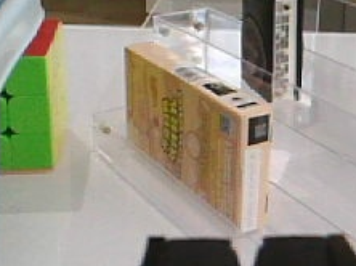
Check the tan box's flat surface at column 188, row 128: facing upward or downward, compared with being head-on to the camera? Down.
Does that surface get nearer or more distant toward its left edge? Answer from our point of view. More distant.
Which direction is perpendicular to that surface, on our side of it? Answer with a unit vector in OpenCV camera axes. [-0.86, 0.18, -0.47]
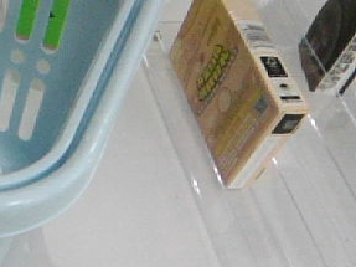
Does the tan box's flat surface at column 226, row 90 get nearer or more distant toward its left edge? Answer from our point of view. More distant.
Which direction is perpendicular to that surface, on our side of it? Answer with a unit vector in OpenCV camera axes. [-0.87, -0.02, -0.49]
